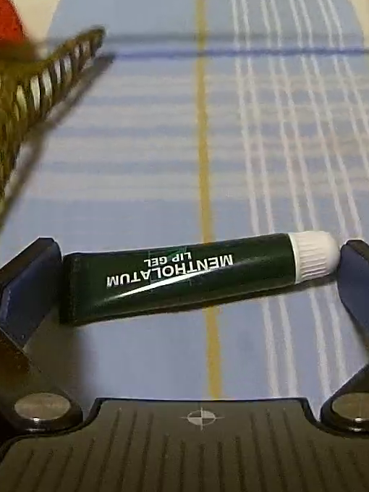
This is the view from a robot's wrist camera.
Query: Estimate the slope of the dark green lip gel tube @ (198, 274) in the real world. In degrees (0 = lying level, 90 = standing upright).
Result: 1 degree.
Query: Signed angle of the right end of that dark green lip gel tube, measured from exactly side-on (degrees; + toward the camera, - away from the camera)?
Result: -7
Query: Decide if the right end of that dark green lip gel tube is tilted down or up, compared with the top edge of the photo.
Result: Up.
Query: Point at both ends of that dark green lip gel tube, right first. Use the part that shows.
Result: (339, 248) and (57, 294)
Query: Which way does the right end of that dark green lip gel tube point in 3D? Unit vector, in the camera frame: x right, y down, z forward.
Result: [0.98, -0.15, 0.09]
